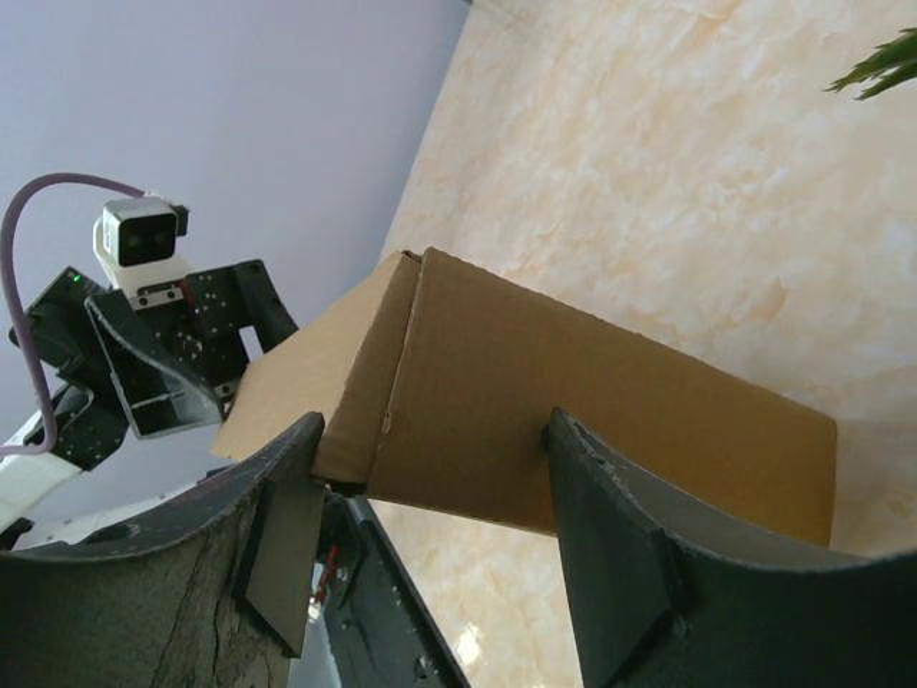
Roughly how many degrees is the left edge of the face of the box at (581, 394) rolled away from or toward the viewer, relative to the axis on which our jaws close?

26° toward the viewer

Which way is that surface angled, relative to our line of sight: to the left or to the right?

To the right

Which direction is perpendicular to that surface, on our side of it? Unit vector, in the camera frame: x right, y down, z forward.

[0.45, -0.13, -0.88]

